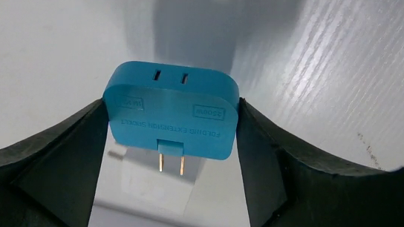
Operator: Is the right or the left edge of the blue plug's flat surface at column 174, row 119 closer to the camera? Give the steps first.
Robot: Normal (right, down, forward): x=-0.13, y=0.74, z=-0.66
Result: the right edge
